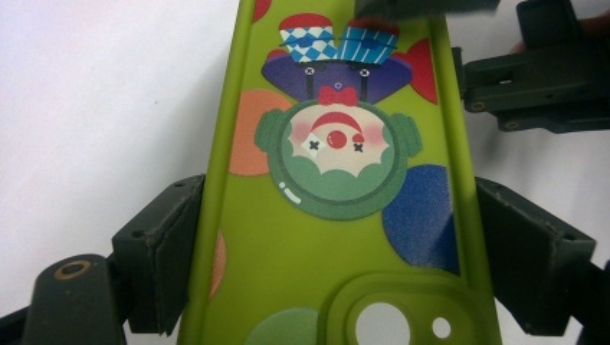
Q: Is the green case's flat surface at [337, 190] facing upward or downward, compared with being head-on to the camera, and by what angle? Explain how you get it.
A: Normal (right, down, forward): (-0.02, -0.34, -0.94)
Result: 16 degrees upward
